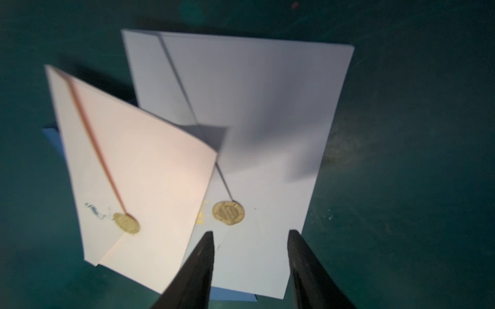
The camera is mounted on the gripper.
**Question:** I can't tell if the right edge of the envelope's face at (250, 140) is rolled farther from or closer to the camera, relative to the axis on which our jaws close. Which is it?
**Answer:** closer to the camera

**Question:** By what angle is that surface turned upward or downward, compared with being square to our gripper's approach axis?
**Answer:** 1 degree downward

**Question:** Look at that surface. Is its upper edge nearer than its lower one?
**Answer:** yes

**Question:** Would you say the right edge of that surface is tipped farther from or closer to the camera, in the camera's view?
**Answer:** closer to the camera

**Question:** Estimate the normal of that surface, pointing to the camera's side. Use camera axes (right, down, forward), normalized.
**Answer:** (-0.15, 0.50, -0.85)

